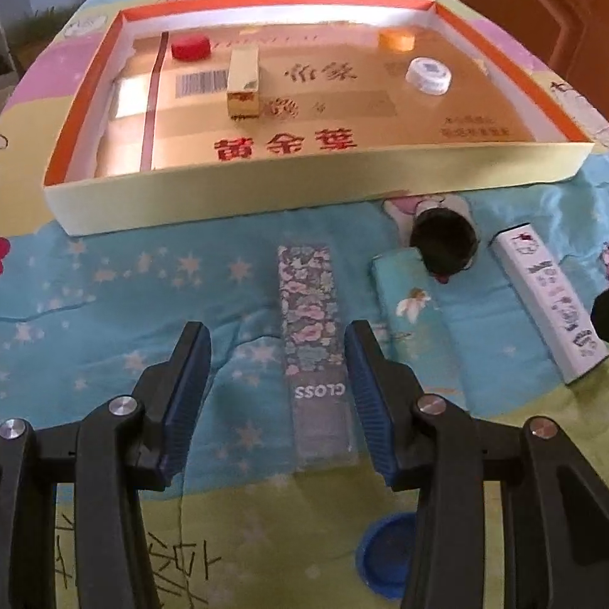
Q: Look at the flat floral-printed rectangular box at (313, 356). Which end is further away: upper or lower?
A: Upper
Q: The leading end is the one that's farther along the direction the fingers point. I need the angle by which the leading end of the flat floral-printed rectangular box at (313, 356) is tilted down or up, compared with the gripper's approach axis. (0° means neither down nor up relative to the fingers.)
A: Up by 37 deg
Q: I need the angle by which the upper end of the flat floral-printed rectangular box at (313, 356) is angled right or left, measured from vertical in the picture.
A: Left by 5 deg
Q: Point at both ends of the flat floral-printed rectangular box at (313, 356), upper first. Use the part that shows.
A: (301, 243) and (323, 468)
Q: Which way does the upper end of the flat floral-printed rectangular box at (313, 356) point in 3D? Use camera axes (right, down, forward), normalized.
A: [-0.09, -0.89, 0.44]
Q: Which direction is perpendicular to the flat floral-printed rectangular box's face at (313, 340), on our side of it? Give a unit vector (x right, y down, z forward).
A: [0.05, -0.45, -0.89]
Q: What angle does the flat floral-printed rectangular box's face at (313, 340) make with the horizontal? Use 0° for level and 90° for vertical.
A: 2 deg
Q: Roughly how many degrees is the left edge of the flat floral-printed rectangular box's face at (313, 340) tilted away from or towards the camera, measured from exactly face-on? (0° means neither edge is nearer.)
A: Towards by 5 deg
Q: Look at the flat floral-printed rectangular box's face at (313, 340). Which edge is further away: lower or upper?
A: Upper
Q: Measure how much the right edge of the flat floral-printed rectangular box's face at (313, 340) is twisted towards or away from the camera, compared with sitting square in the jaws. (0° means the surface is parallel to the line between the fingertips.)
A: Towards by 1 deg
